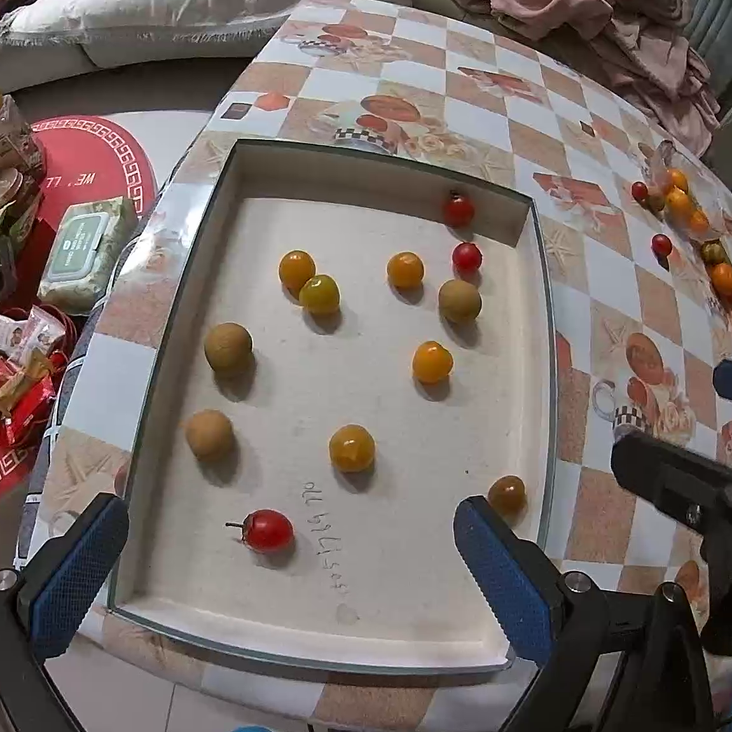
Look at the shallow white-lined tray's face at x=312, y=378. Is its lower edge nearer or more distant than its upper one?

nearer

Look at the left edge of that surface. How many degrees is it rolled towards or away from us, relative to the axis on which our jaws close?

2° away from us

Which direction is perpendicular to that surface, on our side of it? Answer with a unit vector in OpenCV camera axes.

[0.16, -0.30, -0.94]

